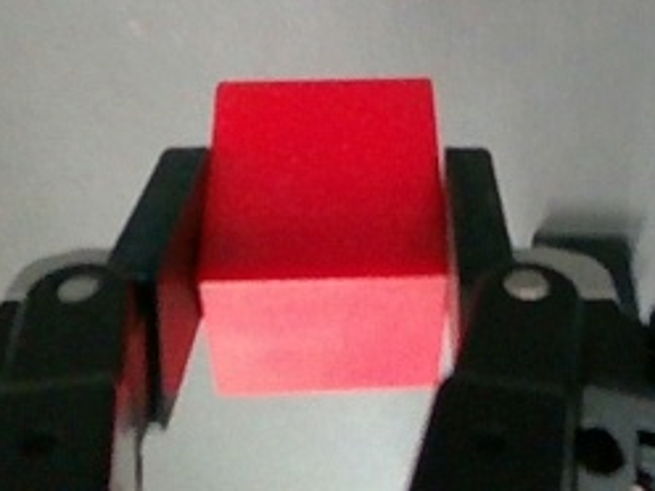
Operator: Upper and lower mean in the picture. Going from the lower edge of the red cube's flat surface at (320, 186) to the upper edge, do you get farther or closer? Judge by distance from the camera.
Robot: farther
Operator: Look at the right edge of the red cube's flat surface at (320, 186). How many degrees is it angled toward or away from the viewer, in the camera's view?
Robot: toward by 2°
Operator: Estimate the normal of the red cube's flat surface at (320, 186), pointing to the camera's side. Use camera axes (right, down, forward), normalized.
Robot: x=-0.02, y=-0.45, z=-0.89
